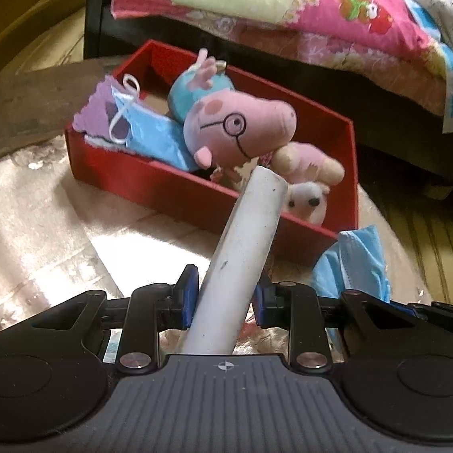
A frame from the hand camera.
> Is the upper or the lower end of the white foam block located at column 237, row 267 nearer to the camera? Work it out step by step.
Ends: lower column 201, row 362; upper column 271, row 170
Axis, upper to lower (right, down, forward): [-0.34, 0.84, -0.43]
Result: the lower end
